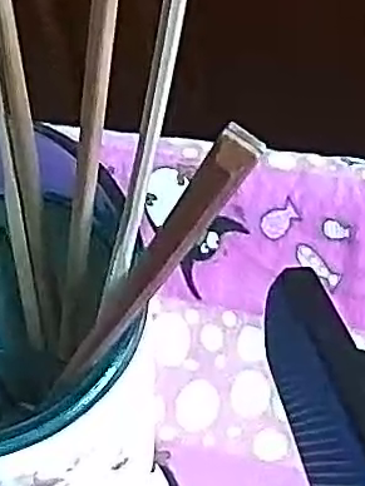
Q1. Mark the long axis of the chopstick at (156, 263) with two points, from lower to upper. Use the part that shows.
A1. (61, 389) and (249, 133)

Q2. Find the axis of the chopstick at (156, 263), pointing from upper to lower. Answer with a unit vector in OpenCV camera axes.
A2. x=-0.43, y=0.59, z=0.68

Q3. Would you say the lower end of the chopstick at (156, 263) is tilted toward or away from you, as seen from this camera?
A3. away from me

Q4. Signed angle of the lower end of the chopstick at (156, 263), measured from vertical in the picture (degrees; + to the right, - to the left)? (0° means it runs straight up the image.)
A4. -36

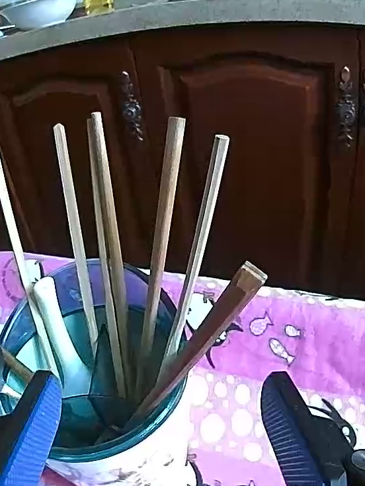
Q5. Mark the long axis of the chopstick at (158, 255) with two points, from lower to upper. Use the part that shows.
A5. (139, 394) and (177, 117)

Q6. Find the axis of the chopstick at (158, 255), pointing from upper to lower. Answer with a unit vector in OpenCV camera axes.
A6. x=-0.15, y=0.94, z=0.29

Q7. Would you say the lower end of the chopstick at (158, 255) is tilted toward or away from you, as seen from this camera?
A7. away from me

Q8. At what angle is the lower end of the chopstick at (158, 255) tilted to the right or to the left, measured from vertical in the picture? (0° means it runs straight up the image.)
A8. 8° to the left

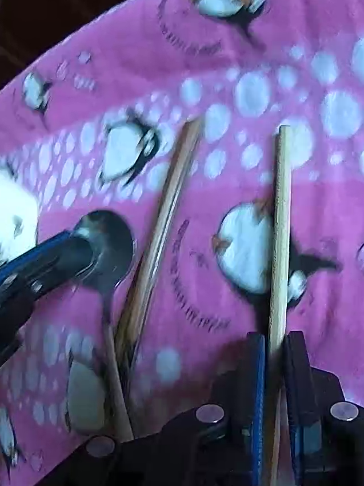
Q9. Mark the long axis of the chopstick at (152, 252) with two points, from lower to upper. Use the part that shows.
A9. (116, 392) and (200, 116)

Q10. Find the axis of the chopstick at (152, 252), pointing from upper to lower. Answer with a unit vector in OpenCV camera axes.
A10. x=-0.29, y=0.95, z=-0.15

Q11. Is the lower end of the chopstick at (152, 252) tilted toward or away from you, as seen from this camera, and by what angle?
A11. 6° toward me

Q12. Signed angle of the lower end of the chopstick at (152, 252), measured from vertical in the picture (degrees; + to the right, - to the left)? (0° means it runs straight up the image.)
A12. -17

